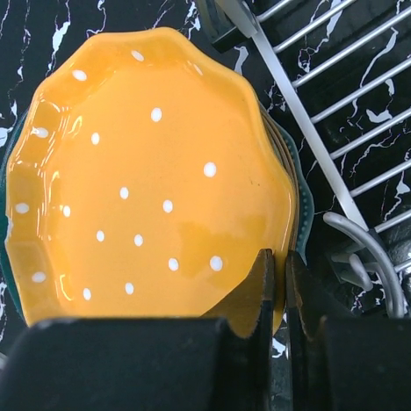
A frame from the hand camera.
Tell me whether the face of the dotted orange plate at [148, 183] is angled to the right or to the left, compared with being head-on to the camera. left
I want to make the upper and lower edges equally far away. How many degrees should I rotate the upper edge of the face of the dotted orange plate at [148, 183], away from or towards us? turn it 2° away from us
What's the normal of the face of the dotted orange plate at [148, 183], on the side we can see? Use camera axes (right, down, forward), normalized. [-0.58, 0.07, -0.81]
